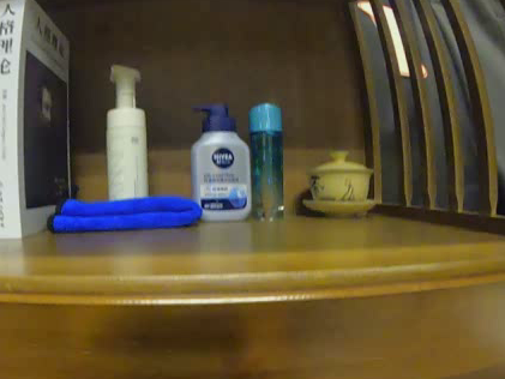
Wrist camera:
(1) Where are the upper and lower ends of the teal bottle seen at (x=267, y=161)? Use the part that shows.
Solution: (x=264, y=103) and (x=268, y=218)
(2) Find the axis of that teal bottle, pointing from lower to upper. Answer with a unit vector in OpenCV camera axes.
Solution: [-0.02, -1.00, -0.09]
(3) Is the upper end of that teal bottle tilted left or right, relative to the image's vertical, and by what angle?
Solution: Left by 2 degrees
